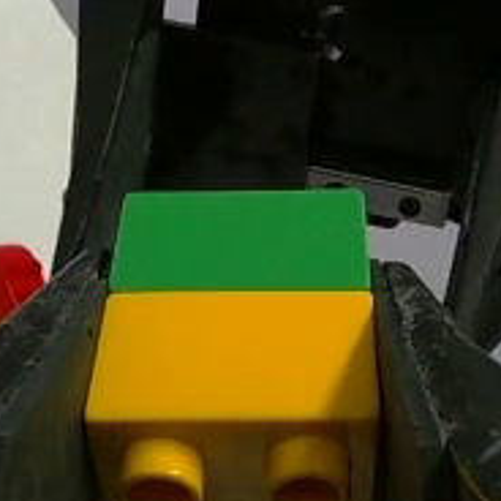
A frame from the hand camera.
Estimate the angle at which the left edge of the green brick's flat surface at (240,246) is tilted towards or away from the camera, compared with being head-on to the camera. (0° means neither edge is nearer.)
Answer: Away from the camera by 5°.
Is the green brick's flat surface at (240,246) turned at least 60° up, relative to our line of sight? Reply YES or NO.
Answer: NO
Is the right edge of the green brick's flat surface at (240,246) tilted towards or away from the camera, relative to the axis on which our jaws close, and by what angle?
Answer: Towards the camera by 1°.
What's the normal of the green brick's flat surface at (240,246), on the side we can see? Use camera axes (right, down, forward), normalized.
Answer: x=-0.05, y=-0.71, z=-0.70
